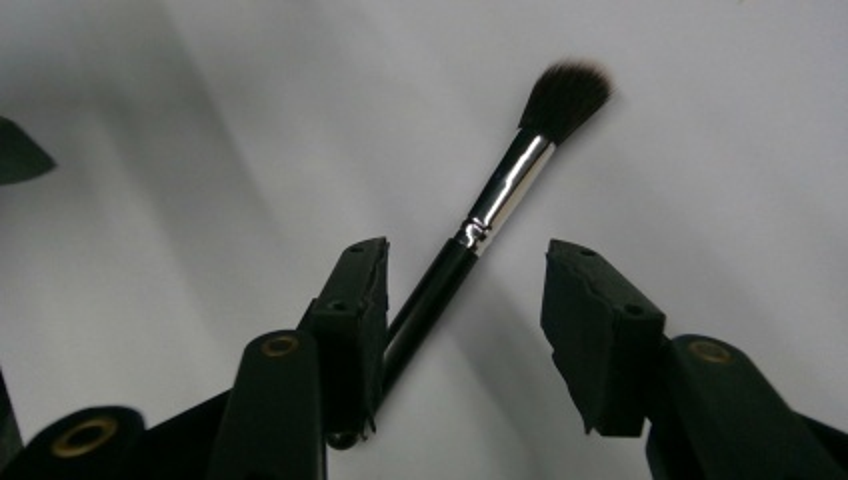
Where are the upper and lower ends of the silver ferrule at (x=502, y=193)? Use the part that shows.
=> (x=540, y=134) and (x=466, y=248)
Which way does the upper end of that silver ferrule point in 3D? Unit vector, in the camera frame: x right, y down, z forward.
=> [0.55, -0.83, 0.10]
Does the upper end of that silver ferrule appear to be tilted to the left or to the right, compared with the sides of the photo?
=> to the right
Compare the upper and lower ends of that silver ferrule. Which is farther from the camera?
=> the upper end
